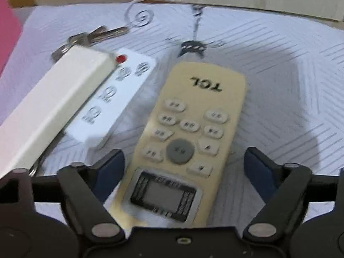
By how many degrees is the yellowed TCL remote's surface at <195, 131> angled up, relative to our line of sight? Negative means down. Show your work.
Normal (right, down, forward): x=-0.15, y=-0.42, z=-0.90
Result: 24
